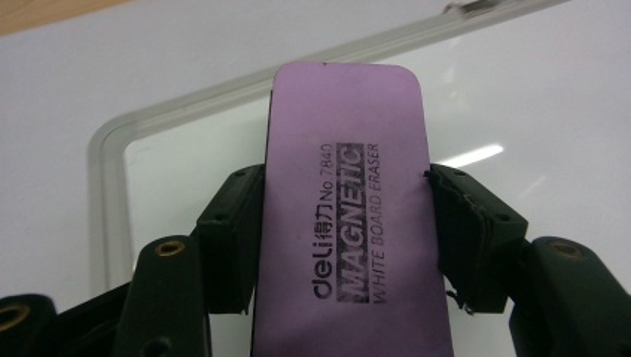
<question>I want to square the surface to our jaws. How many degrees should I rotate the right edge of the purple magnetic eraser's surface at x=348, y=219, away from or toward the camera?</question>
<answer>turn it toward the camera by 1 degree</answer>
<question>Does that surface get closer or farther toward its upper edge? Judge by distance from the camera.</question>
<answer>farther</answer>
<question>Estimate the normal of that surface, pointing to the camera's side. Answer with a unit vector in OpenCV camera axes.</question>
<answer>(0.02, -0.38, -0.93)</answer>
